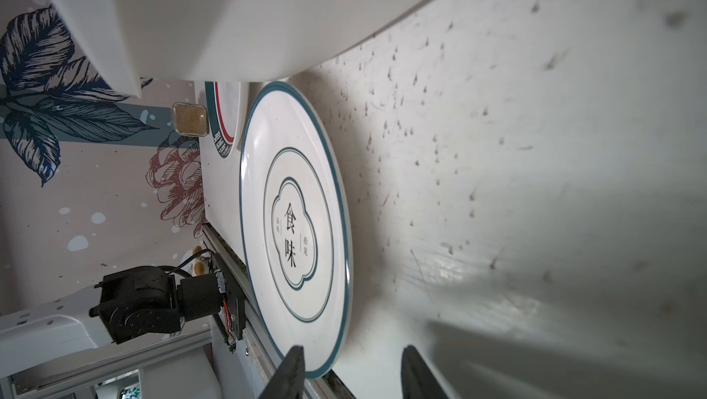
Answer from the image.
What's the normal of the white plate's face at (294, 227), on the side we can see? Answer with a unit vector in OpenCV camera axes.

x=-0.78, y=0.08, z=-0.62

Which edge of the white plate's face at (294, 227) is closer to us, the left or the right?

Right

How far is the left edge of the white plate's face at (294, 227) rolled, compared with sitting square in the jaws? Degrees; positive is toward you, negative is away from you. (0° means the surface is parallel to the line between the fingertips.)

-52

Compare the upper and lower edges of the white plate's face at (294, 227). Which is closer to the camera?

Upper

